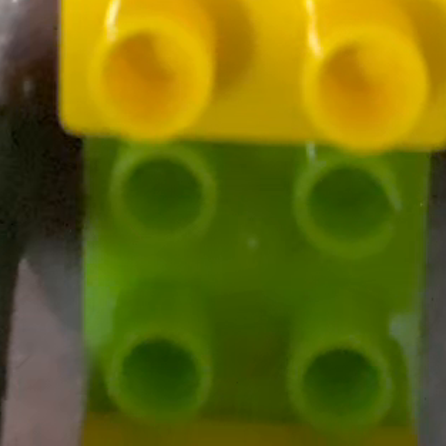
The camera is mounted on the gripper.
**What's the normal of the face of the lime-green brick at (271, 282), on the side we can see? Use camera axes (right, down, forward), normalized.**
[-0.04, 0.64, -0.77]

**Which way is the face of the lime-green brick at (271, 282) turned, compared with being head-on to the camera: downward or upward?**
Downward

